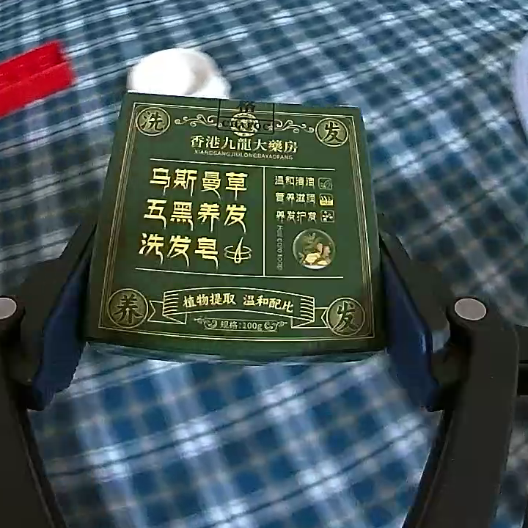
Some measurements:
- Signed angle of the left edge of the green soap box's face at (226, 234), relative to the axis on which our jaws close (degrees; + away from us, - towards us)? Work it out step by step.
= Normal (right, down, forward): [0.12, -0.27, -0.96]
Line between the fingertips: [1.00, -0.01, 0.08]
Result: -2
